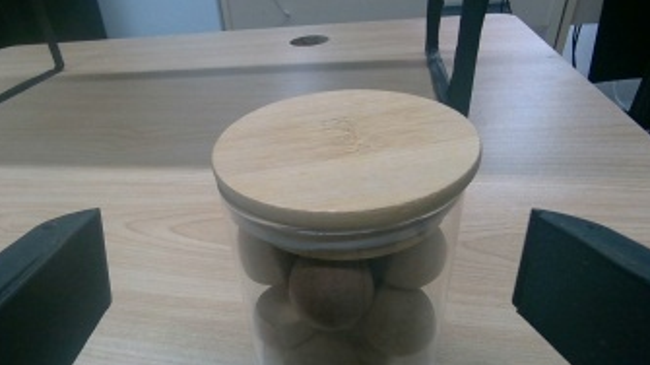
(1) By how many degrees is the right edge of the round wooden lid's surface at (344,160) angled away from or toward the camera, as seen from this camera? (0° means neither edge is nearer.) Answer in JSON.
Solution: {"direction": "toward", "degrees": 2}
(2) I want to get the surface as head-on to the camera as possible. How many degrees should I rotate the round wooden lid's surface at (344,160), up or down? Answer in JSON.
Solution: {"turn": "down", "degrees": 60}
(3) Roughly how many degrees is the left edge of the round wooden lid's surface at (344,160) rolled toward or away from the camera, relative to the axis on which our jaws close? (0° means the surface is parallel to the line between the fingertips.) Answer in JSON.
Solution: {"direction": "away", "degrees": 6}
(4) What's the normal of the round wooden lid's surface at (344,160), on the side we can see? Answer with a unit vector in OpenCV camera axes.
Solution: x=-0.04, y=-0.83, z=-0.55
